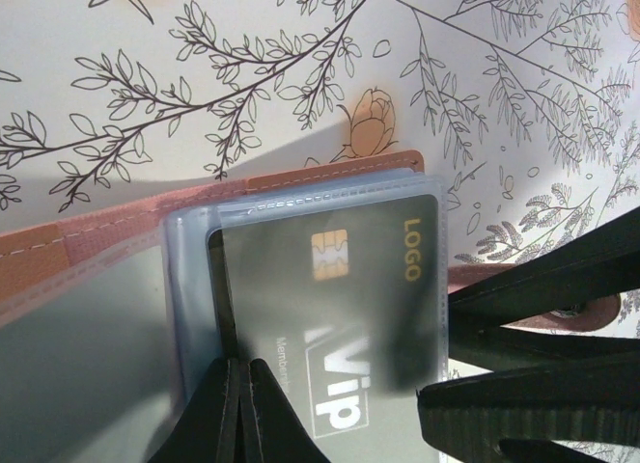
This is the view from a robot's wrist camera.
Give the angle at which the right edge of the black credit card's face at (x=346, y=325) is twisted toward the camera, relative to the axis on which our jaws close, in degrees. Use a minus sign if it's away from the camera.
-12
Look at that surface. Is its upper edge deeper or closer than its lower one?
closer
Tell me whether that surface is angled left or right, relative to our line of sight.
right
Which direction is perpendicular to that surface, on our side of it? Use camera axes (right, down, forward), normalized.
(0.38, 0.23, -0.90)
